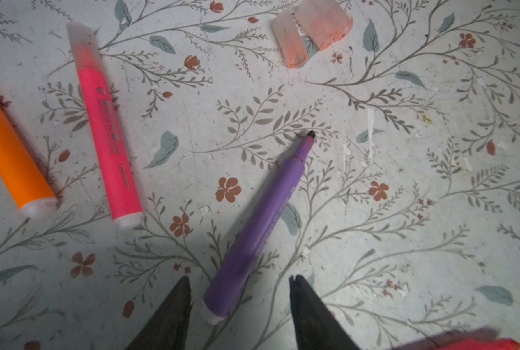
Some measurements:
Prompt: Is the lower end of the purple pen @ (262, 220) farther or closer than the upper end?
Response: closer

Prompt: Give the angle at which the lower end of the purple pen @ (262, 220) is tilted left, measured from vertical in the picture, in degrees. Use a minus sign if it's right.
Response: 30

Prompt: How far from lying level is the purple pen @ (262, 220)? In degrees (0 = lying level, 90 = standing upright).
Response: 1°

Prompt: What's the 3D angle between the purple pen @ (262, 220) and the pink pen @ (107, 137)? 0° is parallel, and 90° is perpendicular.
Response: 56°

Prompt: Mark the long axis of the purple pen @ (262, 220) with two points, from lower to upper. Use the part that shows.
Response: (205, 319) and (313, 131)

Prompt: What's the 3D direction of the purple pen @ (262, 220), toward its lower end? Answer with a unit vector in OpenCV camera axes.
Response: x=-0.53, y=0.80, z=-0.30

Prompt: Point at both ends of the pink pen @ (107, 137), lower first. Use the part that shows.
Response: (131, 227) and (76, 21)

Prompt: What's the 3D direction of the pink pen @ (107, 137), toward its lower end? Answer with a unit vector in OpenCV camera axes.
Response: x=0.40, y=0.90, z=-0.16

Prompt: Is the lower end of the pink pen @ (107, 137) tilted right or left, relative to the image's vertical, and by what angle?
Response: 15° right

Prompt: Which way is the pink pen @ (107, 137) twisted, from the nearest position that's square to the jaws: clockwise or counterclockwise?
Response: counterclockwise

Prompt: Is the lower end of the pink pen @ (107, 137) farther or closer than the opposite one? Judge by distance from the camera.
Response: closer

